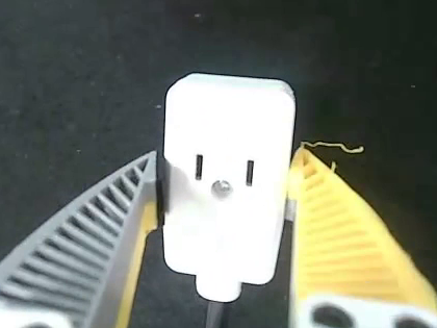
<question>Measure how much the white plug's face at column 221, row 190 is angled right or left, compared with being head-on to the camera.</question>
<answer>Left by 6°</answer>
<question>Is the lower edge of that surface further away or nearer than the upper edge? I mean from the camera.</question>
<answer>Further away</answer>
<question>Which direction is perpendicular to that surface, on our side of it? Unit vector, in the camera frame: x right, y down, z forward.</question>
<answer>[-0.10, 0.39, -0.91]</answer>
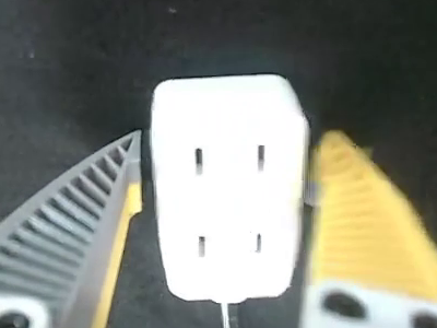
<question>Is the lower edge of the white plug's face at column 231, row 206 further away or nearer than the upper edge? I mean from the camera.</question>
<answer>Further away</answer>
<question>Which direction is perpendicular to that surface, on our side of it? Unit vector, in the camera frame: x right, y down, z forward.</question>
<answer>[0.12, 0.57, -0.81]</answer>
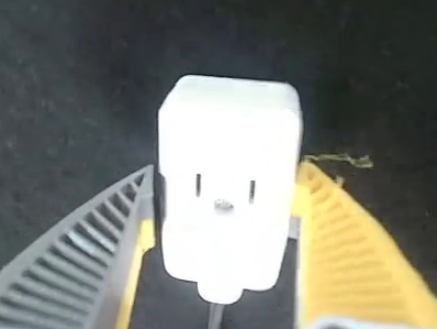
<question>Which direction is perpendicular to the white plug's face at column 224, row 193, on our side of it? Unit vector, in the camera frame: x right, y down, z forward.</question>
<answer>[-0.11, 0.50, -0.86]</answer>
